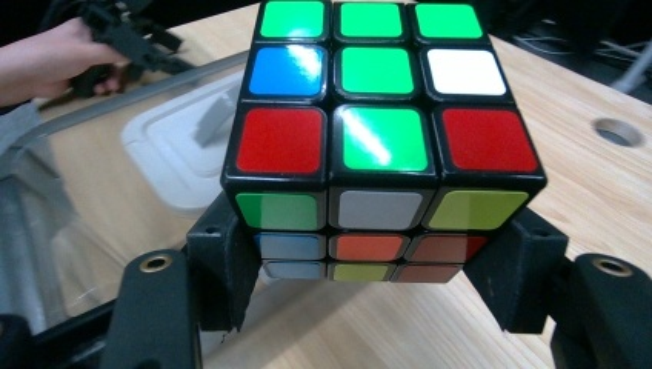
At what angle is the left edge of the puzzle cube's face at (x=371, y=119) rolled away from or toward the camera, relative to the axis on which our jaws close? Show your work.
Normal (right, down, forward): [-0.03, -0.47, -0.88]
Line between the fingertips: [1.00, 0.01, 0.01]
Result: 2° away from the camera
